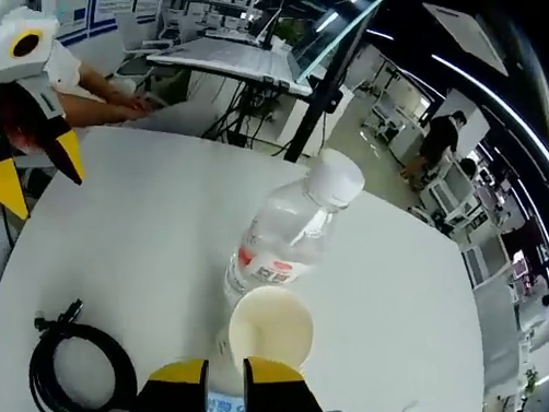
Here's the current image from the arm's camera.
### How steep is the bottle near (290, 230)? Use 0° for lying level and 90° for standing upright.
80°

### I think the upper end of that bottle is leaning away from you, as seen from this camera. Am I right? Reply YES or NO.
NO

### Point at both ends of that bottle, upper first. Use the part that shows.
(351, 161) and (224, 298)

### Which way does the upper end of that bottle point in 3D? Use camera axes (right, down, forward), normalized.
[0.52, -0.67, -0.52]

